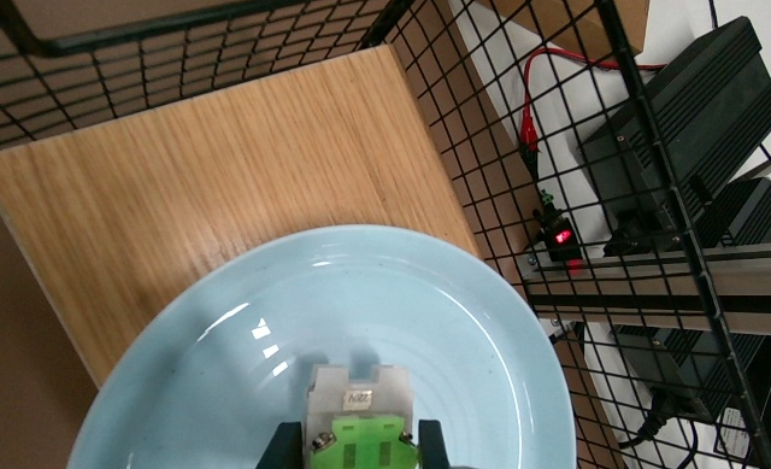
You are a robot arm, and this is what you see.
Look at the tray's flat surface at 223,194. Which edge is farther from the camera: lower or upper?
upper
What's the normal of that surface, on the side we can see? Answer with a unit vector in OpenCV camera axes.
x=0.37, y=-0.12, z=-0.92
